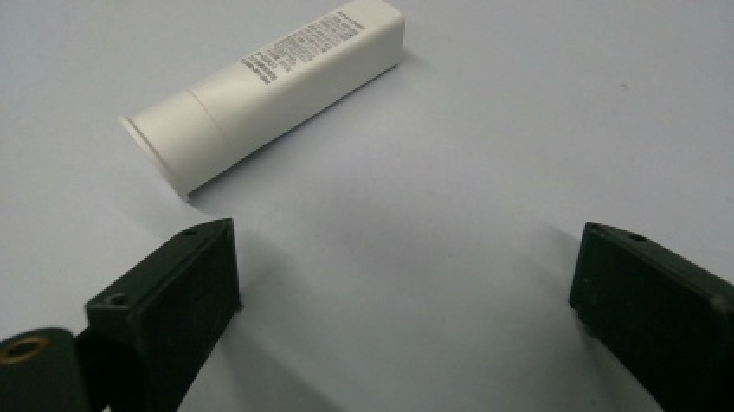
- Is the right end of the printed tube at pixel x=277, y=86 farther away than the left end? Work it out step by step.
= Ends: right x=403, y=18; left x=148, y=158
Axis, left to right (right, down, forward): (0.74, -0.57, 0.37)
Result: yes
